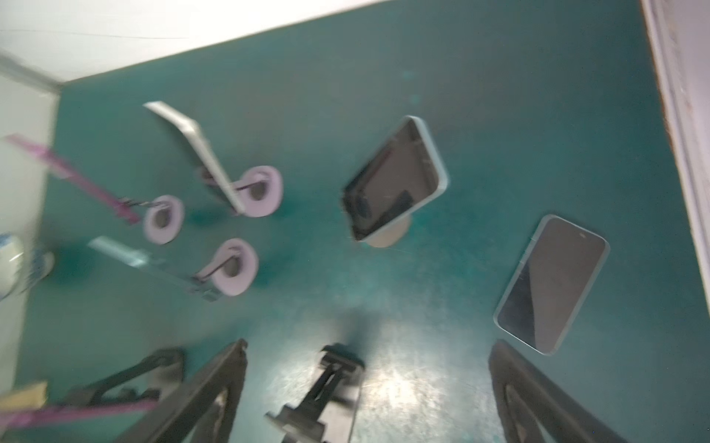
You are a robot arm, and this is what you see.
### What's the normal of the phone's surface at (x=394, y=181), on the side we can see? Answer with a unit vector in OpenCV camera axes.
(-0.81, 0.15, -0.56)

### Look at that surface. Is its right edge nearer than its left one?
Yes.

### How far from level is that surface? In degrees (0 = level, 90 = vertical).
43 degrees.

